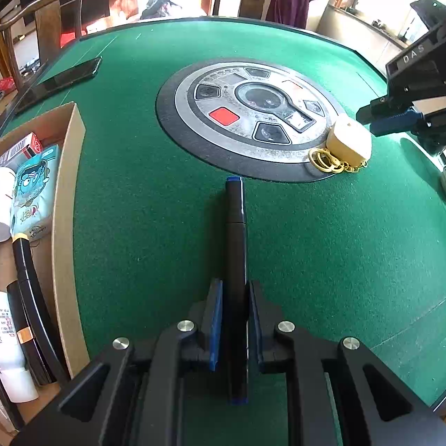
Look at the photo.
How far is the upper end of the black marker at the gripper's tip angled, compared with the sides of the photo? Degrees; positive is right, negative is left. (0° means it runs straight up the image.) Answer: 0
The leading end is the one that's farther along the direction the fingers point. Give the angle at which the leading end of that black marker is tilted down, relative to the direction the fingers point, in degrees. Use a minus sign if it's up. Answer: -52
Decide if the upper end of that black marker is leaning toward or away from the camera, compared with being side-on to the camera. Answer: Away.
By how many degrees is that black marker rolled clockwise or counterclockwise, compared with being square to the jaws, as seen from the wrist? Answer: 0°.
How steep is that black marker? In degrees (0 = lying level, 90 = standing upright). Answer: 2°.
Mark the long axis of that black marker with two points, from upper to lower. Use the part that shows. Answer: column 235, row 176 and column 236, row 403
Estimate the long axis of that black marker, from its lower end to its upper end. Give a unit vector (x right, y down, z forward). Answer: (0.02, -0.91, 0.42)
